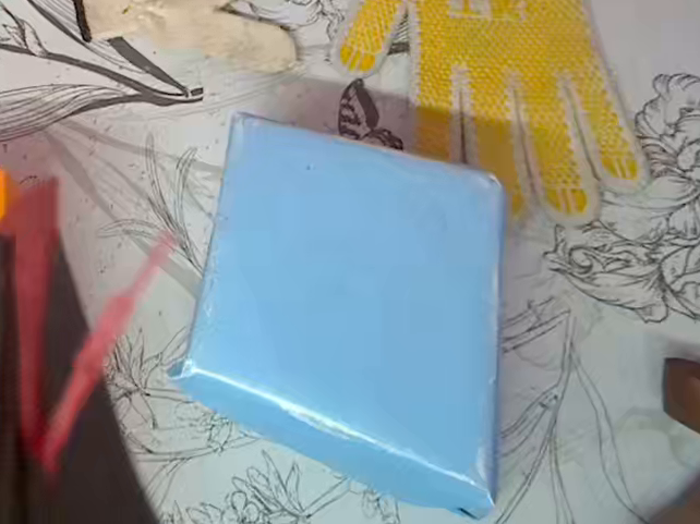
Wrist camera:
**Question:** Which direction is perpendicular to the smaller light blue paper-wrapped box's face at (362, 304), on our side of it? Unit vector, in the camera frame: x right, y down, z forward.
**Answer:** x=0.04, y=-0.22, z=-0.98

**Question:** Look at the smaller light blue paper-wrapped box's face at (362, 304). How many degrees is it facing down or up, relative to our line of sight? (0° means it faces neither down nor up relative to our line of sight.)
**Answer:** Up by 10 deg.

